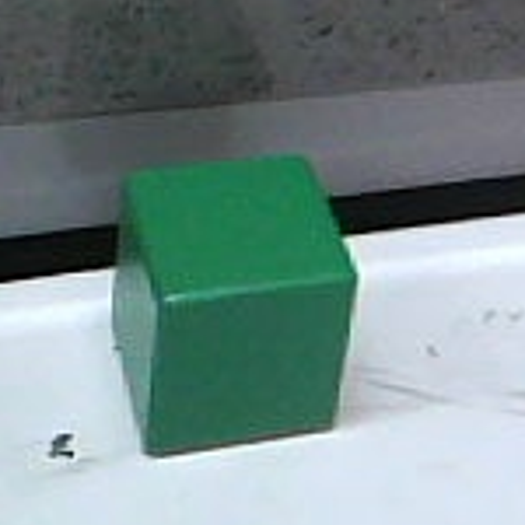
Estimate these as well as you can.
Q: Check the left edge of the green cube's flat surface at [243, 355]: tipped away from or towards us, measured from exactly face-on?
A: towards
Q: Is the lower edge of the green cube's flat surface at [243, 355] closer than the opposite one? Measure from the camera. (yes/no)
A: no
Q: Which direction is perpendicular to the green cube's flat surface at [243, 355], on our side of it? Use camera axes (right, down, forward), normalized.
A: [0.25, 0.64, -0.73]
